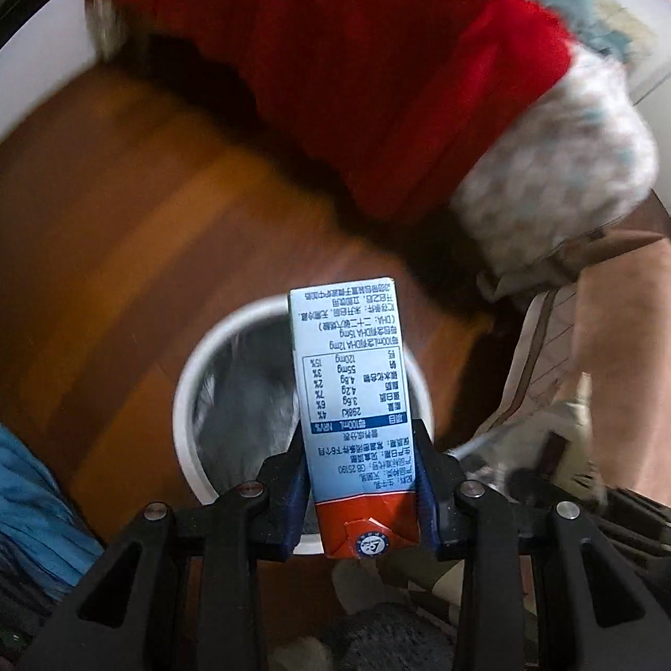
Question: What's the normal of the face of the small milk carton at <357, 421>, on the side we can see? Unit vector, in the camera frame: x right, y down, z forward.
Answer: (0.04, -0.08, -1.00)

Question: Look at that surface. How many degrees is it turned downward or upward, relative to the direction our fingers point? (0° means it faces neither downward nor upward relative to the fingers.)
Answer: Up by 19°

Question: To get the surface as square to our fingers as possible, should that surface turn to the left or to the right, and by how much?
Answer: Turn it left by 6°

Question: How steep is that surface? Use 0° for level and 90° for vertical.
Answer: 12°

